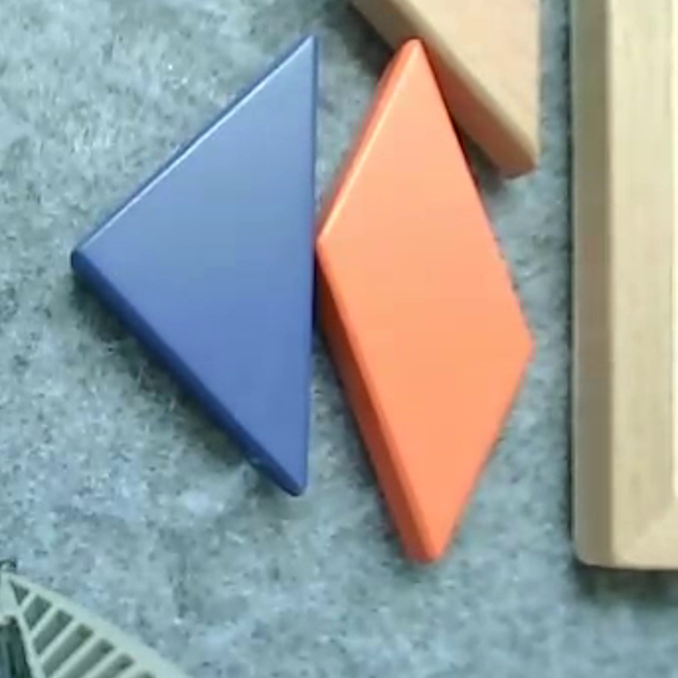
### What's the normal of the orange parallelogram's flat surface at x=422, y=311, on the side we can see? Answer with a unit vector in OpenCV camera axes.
(0.38, -0.14, -0.92)

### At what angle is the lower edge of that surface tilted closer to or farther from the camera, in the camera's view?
11° closer

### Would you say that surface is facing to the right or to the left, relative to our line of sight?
right

